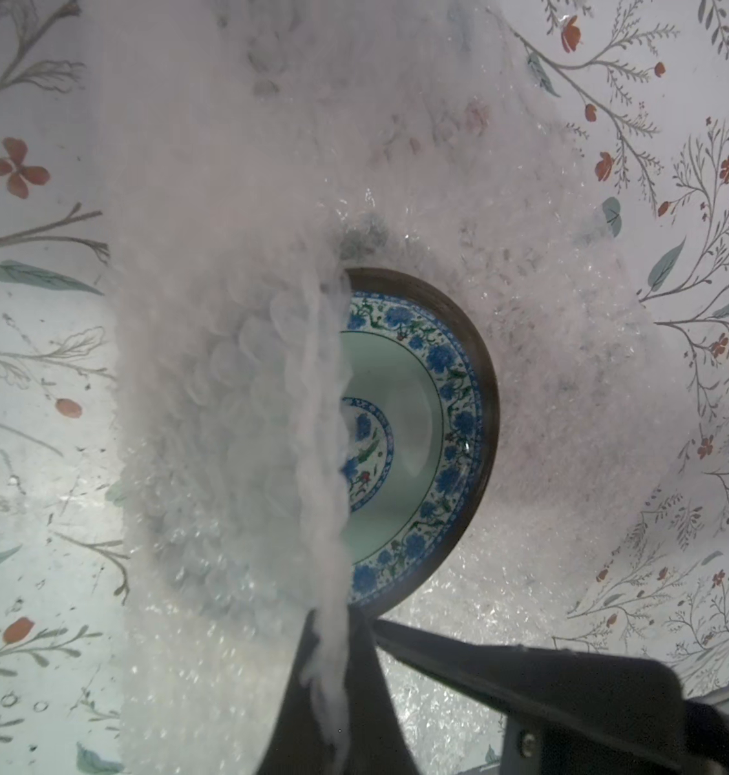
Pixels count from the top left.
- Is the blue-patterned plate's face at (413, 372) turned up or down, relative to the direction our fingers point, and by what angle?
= up by 11°
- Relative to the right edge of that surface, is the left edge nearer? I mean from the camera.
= yes
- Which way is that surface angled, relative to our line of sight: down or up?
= down
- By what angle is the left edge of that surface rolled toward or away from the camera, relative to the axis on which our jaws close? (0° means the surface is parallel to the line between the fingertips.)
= toward the camera by 19°
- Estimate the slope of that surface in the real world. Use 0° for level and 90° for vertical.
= 5°
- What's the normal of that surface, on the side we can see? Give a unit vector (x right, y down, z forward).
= [0.34, 0.27, -0.90]
